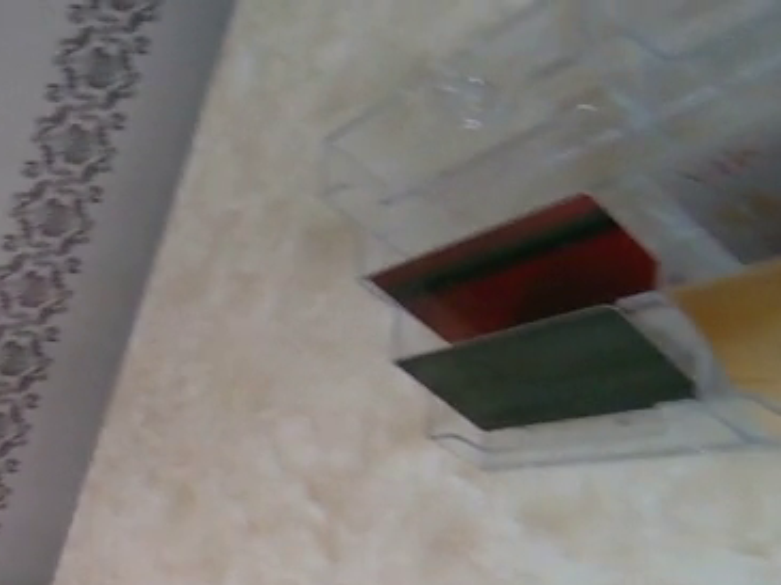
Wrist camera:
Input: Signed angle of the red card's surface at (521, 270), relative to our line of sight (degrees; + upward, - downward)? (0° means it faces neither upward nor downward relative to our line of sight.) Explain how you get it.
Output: Normal (right, down, forward): x=-0.31, y=0.74, z=-0.59
Result: -49
